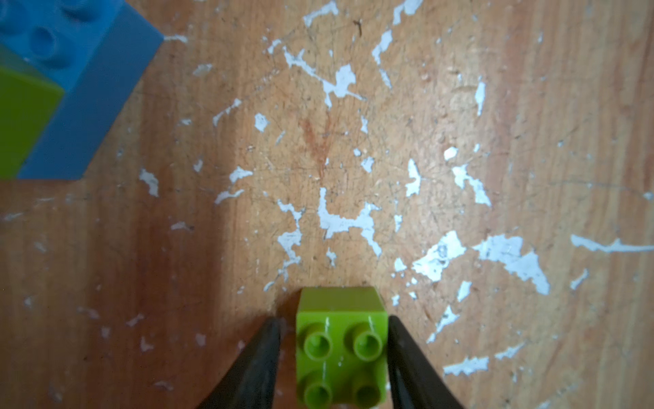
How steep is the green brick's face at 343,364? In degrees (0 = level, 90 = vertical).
1°
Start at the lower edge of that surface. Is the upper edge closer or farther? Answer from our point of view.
closer
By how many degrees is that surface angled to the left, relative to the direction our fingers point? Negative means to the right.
-2
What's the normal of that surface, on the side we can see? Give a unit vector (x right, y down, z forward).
(0.01, 0.10, -0.99)
